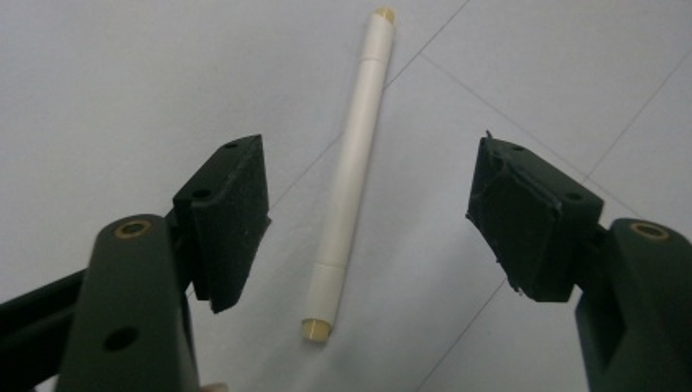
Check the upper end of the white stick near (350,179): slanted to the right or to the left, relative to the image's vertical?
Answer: Right.
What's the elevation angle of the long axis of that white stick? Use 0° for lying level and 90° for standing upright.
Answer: 2 deg.
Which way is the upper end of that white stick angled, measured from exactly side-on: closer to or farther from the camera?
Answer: Farther.
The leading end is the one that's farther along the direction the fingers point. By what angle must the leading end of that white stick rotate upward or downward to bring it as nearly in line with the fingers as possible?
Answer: Turn it 63 deg down.
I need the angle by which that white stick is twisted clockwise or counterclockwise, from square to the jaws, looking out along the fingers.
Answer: 13 deg CW.
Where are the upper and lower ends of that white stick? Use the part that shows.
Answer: (386,7) and (315,344)
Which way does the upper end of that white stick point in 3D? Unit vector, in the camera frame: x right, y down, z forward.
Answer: x=0.21, y=-0.96, z=0.16
